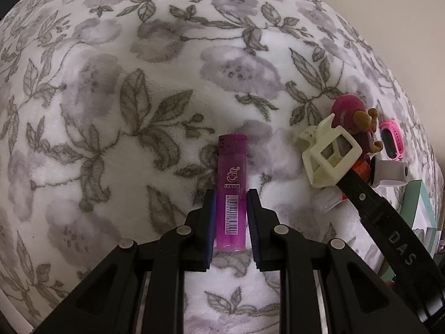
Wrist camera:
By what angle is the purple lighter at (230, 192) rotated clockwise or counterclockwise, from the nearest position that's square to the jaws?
2° clockwise
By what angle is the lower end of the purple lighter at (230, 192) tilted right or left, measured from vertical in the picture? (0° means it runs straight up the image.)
1° left
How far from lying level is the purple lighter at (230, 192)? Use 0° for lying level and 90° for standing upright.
8°
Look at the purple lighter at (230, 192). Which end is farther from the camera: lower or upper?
the upper end
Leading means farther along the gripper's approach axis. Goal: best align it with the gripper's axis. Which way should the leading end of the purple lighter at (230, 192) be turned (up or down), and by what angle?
turn it 53° down
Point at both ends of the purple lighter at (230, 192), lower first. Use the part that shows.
(229, 251) and (232, 133)
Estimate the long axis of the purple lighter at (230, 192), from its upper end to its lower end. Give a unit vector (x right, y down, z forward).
x=-0.04, y=0.96, z=-0.26
